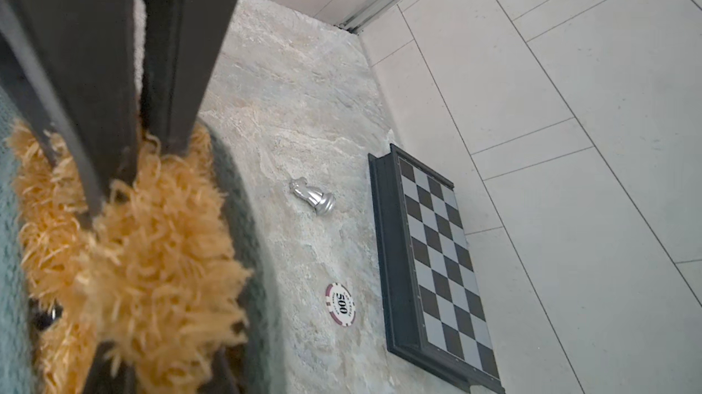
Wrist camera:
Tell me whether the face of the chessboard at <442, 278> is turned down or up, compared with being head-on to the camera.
up

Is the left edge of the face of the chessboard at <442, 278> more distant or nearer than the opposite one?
nearer

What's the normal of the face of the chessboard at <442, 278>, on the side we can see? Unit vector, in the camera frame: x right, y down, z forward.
[0.75, -0.33, -0.57]

